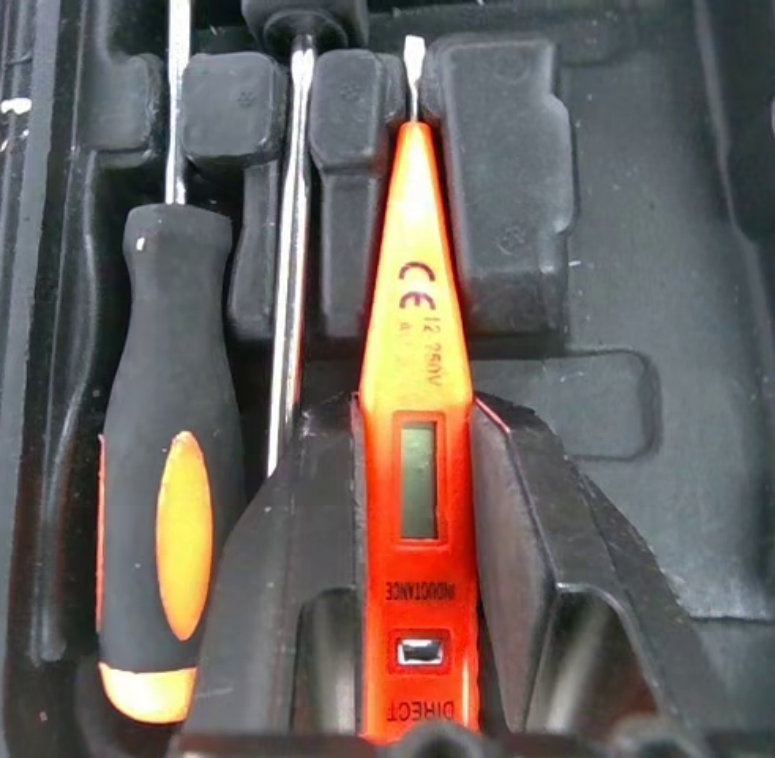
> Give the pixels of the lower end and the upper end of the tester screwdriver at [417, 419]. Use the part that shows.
[426, 739] and [408, 116]
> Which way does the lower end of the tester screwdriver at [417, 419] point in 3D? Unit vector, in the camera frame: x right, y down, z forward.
x=0.02, y=0.98, z=-0.19
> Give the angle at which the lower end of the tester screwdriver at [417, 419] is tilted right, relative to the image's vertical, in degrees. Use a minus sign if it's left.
2
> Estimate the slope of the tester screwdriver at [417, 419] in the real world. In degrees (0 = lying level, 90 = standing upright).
2 degrees
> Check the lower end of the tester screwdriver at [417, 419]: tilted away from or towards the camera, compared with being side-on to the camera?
towards the camera
